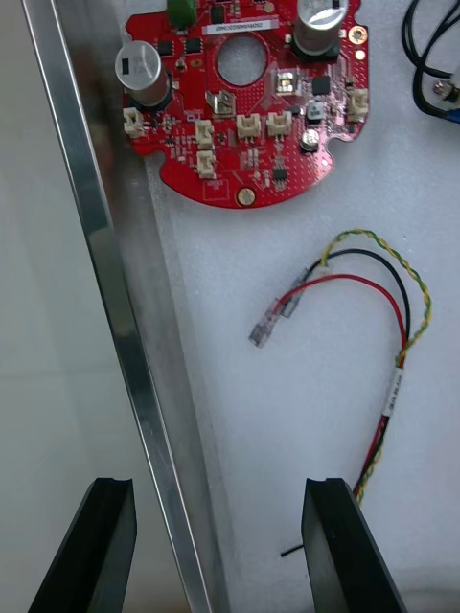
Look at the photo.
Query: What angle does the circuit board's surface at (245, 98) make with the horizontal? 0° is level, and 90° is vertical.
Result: 9°
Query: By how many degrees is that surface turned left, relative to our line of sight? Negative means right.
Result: 2
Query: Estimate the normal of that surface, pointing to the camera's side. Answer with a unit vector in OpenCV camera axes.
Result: (-0.07, 0.10, -0.99)
